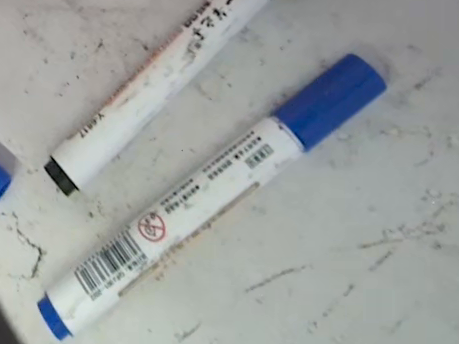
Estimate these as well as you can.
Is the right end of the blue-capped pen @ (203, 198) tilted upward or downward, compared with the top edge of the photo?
upward
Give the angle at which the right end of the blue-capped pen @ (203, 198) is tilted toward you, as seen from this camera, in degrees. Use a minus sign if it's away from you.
-5
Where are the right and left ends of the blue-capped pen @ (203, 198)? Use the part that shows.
(373, 67) and (42, 320)
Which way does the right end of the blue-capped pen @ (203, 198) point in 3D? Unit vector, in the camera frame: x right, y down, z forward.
x=0.77, y=-0.63, z=0.11
